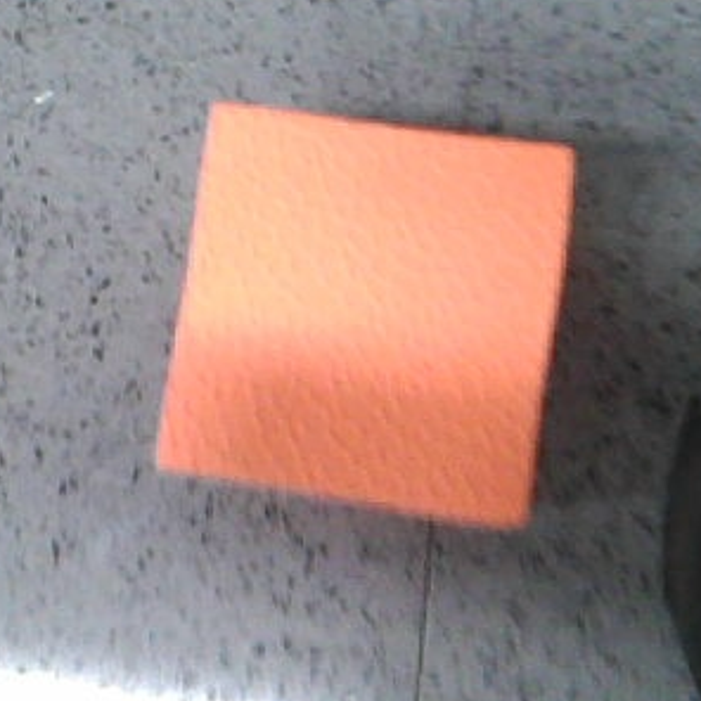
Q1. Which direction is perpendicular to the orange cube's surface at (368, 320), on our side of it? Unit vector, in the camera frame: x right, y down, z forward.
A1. [-0.04, -0.12, -0.99]

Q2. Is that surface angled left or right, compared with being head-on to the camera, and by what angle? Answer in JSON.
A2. {"direction": "left", "degrees": 2}

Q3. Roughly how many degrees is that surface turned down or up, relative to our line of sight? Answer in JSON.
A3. {"direction": "up", "degrees": 9}

